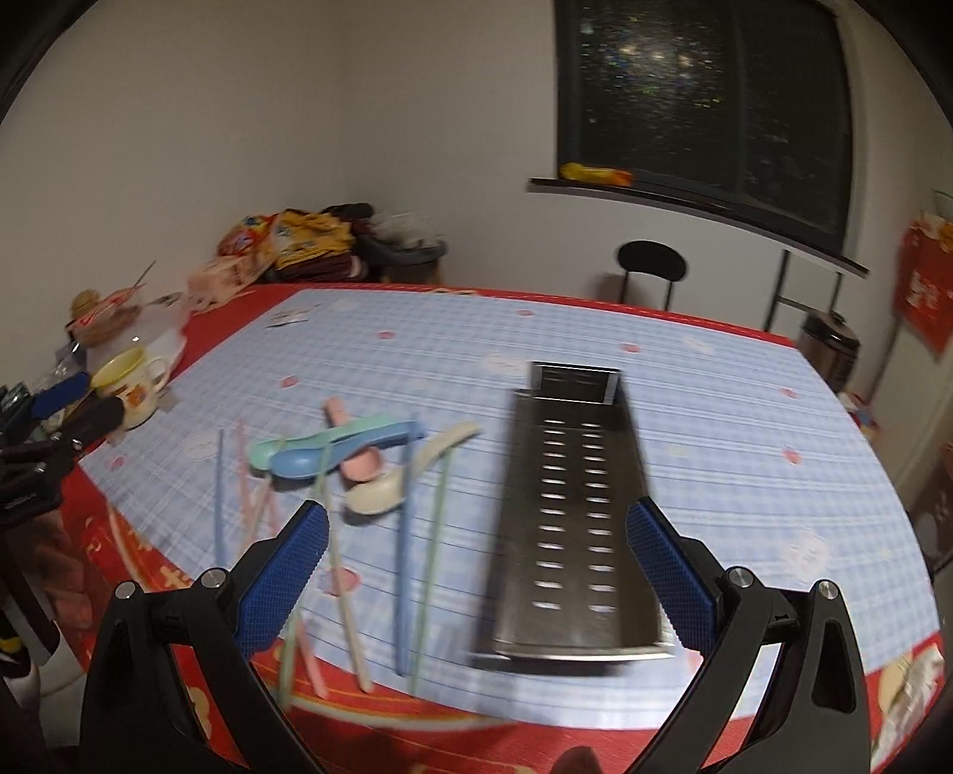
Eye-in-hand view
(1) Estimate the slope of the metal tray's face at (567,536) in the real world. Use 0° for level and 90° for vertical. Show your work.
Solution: Normal (right, down, forward): (-0.01, -0.83, -0.56)
Up: (-0.01, -0.83, -0.56)
Result: 0 deg
